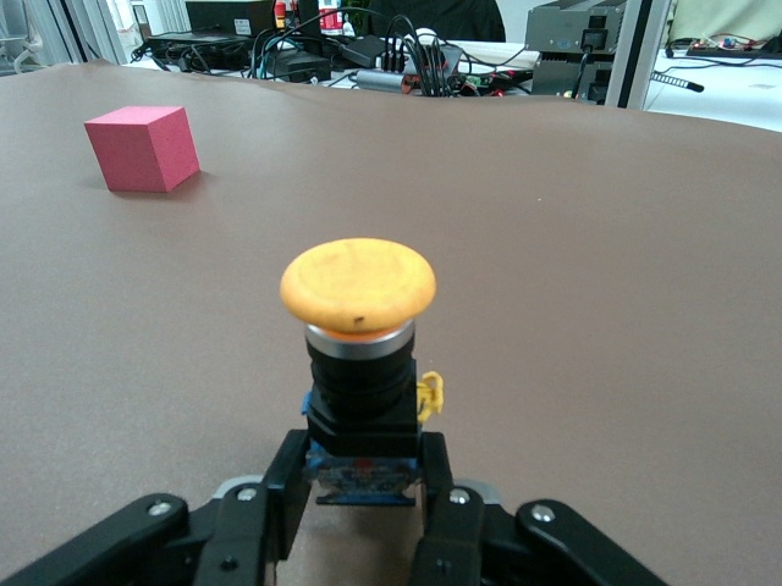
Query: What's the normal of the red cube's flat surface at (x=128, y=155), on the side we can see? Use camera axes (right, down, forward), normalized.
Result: [-0.17, 0.56, -0.81]
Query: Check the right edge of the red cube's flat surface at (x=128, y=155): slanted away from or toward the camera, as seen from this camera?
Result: Toward.
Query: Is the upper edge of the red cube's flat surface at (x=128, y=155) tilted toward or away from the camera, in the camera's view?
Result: Toward.
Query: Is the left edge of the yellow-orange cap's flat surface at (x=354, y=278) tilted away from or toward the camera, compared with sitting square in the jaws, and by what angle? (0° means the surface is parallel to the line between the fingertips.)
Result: 1 deg toward.
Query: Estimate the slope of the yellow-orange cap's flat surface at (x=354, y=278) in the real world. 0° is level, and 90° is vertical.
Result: 2 deg.
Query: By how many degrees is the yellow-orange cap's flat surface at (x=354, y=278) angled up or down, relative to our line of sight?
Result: 57 deg up.
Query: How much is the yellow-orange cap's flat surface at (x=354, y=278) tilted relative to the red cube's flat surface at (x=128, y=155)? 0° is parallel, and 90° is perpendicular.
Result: 90 deg.
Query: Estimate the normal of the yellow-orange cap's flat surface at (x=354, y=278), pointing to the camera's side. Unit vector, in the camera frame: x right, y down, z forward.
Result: [-0.01, -0.82, -0.58]
